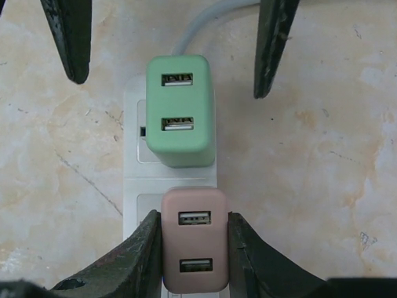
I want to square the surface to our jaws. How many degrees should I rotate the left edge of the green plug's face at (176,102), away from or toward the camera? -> Turn it toward the camera by 2°
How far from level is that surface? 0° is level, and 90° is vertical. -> 6°
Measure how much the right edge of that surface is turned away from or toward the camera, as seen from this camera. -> Toward by 7°
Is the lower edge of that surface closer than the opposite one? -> Yes
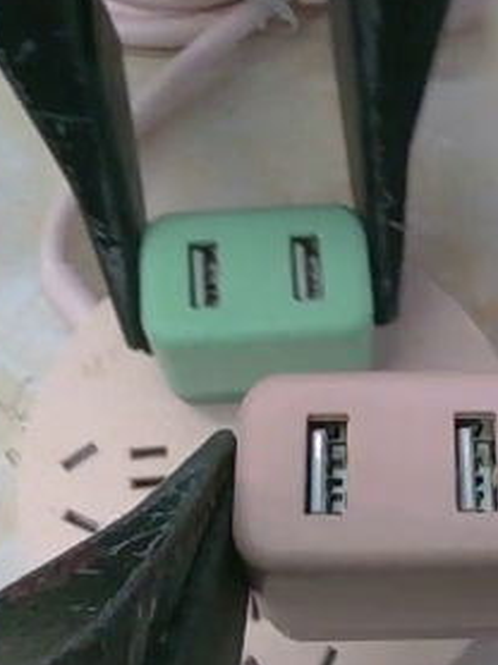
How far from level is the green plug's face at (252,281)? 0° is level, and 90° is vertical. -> 2°
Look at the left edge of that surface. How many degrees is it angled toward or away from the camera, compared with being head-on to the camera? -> Away by 4°
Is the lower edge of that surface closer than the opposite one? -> Yes
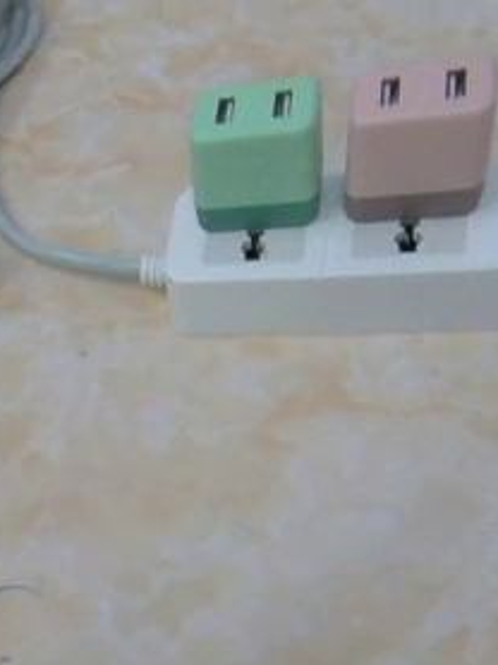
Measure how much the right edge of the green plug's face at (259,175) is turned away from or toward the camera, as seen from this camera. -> Toward by 3°
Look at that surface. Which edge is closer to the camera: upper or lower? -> Upper
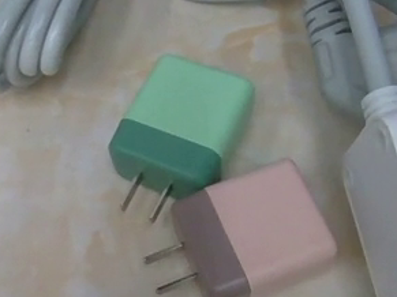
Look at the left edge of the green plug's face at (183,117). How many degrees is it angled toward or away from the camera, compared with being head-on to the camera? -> Away by 2°
